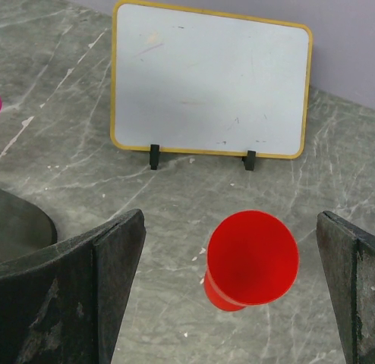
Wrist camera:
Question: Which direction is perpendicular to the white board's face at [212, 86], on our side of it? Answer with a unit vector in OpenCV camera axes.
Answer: [0.01, 0.14, -0.99]

